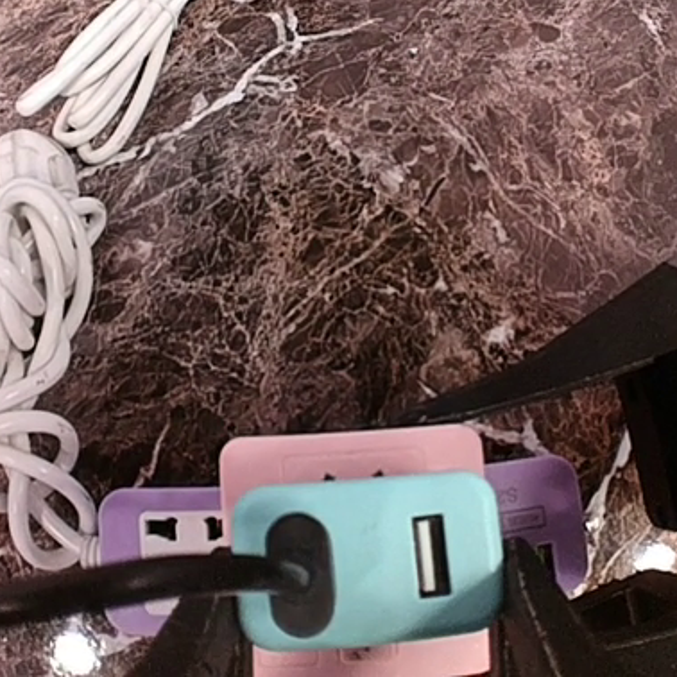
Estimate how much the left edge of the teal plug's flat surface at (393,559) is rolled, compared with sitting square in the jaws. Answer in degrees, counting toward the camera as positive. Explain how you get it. Normal (right, down, forward): (0.06, -0.28, -0.96)
Line between the fingertips: (1.00, -0.01, -0.06)
Result: 7
